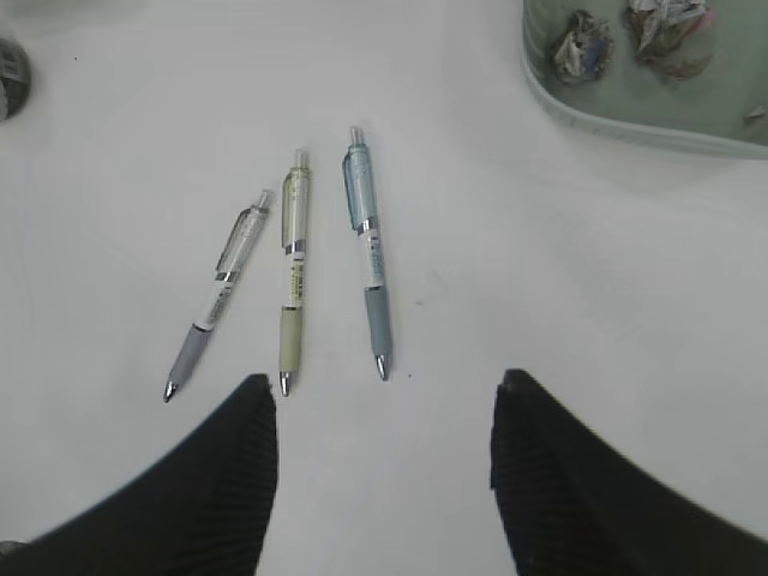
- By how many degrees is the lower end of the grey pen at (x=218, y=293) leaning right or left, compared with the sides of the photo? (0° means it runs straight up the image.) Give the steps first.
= Ends: lower (x=168, y=403); upper (x=266, y=189)
Result: 25° left
